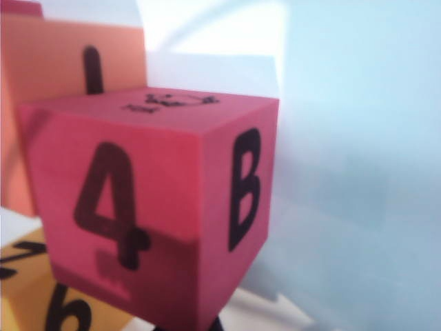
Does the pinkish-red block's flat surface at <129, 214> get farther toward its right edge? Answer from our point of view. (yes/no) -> No.
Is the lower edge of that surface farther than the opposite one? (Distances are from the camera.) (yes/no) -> Yes.
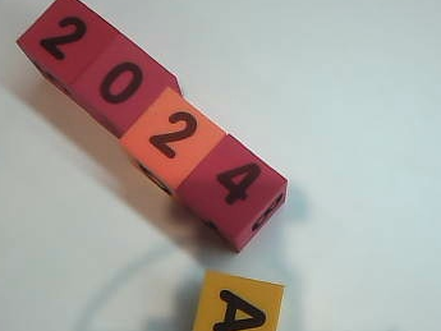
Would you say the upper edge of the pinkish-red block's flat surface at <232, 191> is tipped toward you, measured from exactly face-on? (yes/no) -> No.
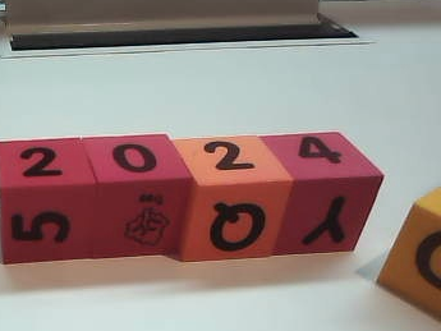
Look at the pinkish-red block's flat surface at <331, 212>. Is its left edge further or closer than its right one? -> Closer.
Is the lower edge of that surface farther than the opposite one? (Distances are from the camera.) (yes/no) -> Yes.
